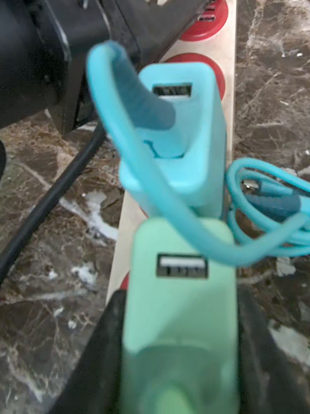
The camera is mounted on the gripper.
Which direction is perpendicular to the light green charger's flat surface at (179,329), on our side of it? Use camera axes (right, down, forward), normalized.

[-0.10, -0.12, -0.99]

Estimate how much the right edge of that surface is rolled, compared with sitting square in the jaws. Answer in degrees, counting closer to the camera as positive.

2

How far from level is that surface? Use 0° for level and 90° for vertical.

10 degrees

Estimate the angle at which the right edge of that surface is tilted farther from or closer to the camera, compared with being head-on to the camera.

Closer to the camera by 2 degrees

